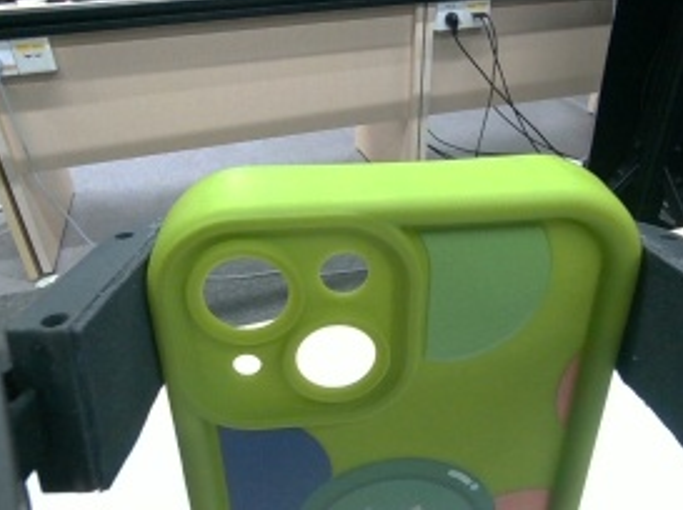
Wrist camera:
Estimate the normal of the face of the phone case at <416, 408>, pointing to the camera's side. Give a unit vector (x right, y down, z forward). [0.07, 0.39, -0.92]
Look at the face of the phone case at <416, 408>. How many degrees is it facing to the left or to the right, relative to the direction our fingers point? to the right by 4°
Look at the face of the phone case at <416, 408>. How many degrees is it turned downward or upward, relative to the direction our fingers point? downward by 1°
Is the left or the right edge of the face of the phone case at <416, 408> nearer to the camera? the left edge
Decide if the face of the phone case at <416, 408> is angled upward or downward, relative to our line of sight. downward
